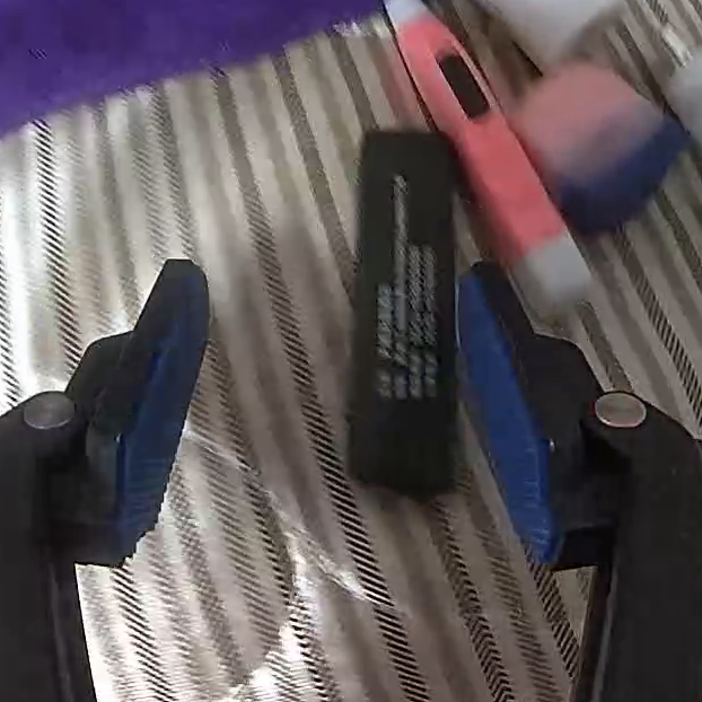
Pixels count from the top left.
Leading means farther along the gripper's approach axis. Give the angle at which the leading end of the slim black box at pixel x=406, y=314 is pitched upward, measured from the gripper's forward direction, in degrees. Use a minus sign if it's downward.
43
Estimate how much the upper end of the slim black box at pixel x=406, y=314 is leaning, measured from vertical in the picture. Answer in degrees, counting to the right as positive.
1
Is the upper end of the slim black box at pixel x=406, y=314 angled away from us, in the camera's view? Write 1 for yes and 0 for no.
1
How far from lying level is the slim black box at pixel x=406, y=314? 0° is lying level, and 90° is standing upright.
0°
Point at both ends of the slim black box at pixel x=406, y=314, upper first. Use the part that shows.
x=408, y=132 and x=399, y=495
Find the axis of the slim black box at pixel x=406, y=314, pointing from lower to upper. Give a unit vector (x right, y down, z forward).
(0.05, -0.98, 0.19)
